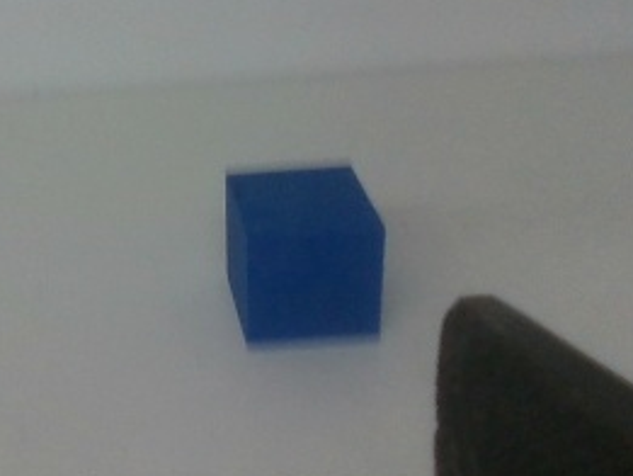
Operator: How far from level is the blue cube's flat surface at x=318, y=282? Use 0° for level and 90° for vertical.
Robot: 89°
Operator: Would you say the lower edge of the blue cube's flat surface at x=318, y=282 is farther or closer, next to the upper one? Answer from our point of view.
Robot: Farther
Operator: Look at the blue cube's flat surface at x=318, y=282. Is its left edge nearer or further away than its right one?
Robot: Nearer
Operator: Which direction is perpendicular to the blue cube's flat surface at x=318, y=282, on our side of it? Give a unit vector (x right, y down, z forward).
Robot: (0.17, 0.53, -0.83)
